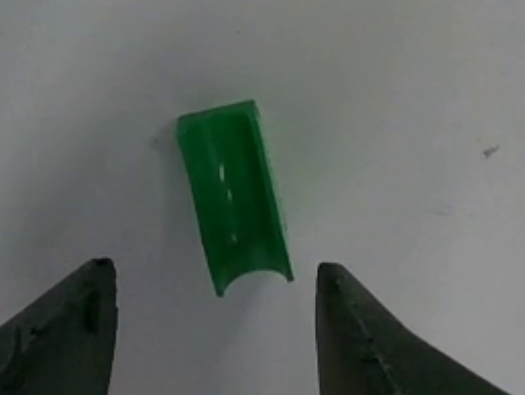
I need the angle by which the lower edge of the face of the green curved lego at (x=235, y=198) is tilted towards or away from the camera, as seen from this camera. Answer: Away by 23°.
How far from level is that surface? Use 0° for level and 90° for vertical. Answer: 6°.
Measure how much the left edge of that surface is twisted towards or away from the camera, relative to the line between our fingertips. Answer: Towards by 3°.
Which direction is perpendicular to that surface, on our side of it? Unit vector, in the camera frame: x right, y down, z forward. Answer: [0.06, 0.40, -0.92]
